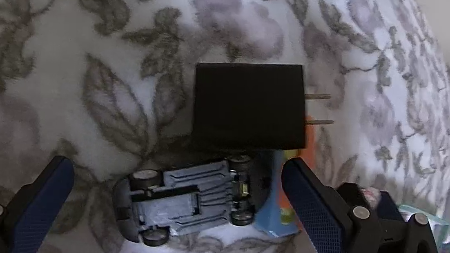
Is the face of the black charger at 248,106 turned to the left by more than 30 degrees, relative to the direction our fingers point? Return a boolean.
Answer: false
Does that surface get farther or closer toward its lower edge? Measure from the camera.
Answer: closer
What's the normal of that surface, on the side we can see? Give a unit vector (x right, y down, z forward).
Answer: x=-0.07, y=-0.13, z=-0.99
